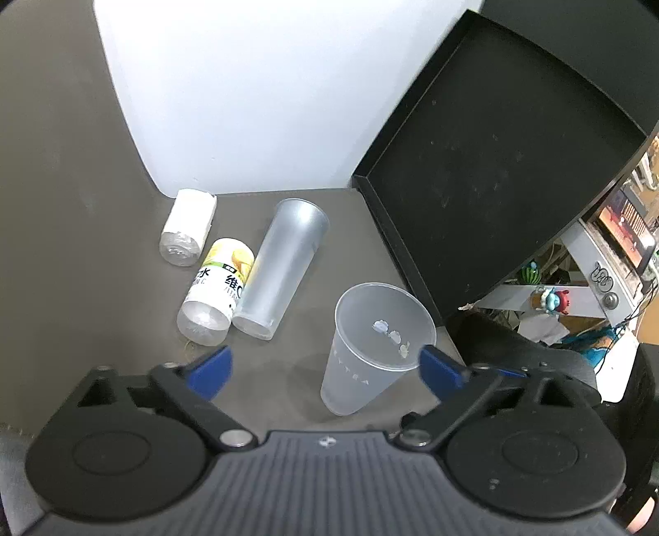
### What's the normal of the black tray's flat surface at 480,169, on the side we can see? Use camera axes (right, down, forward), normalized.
[-0.82, 0.01, -0.57]

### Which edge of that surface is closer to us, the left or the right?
Right.

